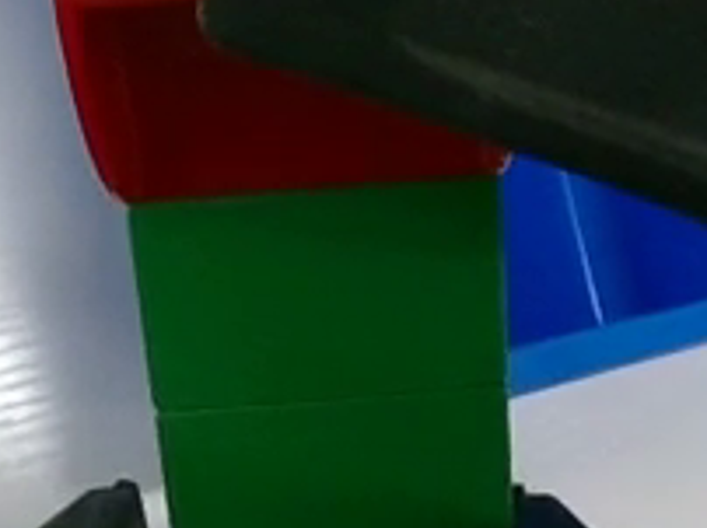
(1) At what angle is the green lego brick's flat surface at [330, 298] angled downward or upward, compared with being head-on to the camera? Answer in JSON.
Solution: {"direction": "down", "degrees": 23}
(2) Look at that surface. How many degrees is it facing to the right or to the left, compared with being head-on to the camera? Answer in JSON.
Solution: {"direction": "left", "degrees": 2}
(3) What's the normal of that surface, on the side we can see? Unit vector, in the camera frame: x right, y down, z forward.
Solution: [-0.02, 0.36, -0.93]
